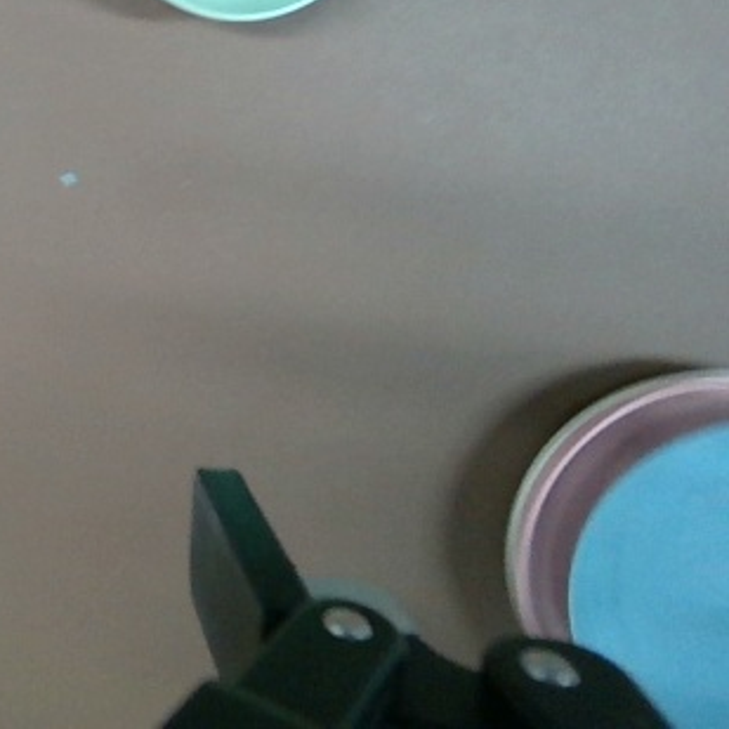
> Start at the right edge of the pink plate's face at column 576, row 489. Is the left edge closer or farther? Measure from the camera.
closer
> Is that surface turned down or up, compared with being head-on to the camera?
down
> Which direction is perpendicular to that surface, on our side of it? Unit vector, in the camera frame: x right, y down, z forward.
(0.31, 0.32, -0.89)
